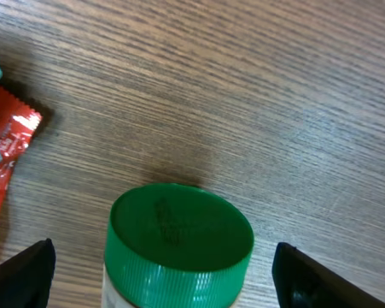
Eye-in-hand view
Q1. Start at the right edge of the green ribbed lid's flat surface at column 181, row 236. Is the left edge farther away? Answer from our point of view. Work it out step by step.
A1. Normal (right, down, forward): [0.21, -0.90, -0.38]
Result: No

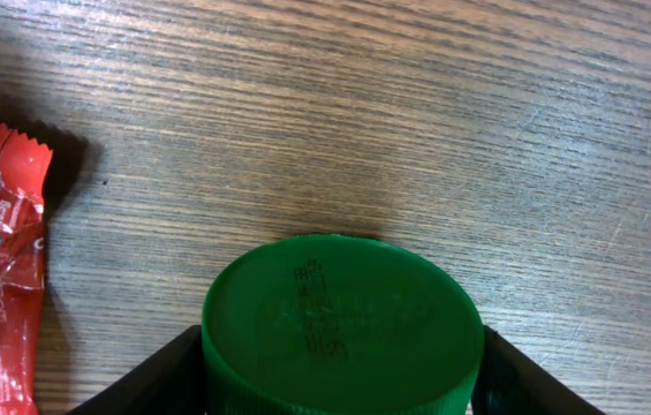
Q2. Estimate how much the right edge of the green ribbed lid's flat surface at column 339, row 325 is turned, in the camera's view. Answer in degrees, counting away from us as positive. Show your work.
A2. Normal (right, down, forward): [0.07, -0.86, -0.50]
Result: 7

